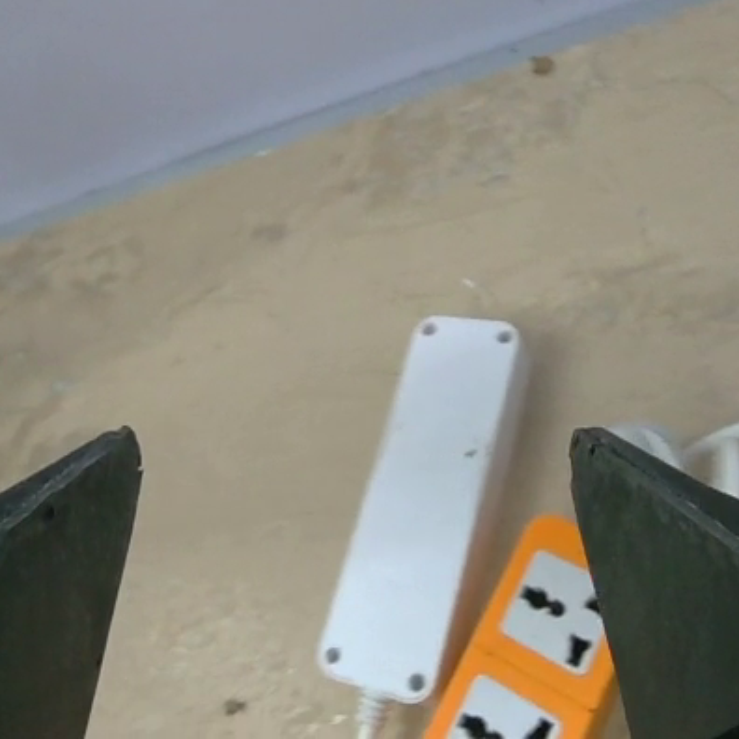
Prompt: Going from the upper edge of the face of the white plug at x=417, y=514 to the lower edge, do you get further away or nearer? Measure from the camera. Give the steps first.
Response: Normal (right, down, forward): [-0.38, -0.43, -0.82]
Result: Nearer.

